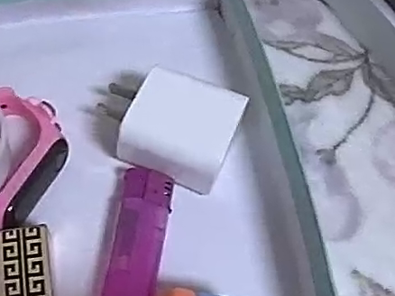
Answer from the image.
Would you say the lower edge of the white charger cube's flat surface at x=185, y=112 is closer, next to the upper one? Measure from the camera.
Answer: Yep
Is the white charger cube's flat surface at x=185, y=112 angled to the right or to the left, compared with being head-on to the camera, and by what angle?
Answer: 6° to the right
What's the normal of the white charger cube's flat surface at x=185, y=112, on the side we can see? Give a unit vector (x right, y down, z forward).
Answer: (0.12, -0.49, -0.86)
